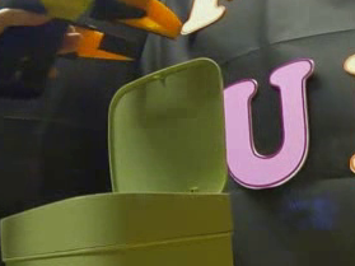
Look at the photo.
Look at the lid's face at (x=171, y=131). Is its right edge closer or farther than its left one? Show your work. Normal (right, down, forward): (-0.61, -0.08, -0.79)
Result: Closer.
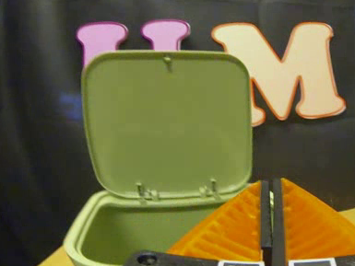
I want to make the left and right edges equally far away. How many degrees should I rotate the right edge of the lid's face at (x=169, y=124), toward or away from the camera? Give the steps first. Normal (right, down, forward): (0.15, 0.19, -0.97)
Result: Turn it 7 deg toward the camera.
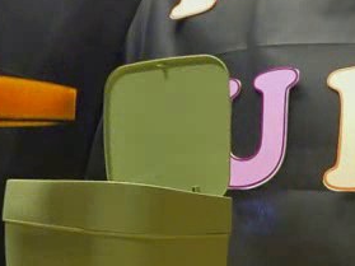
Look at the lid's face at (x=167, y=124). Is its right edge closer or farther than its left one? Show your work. Normal (right, down, forward): (-0.47, -0.15, -0.87)
Result: Closer.
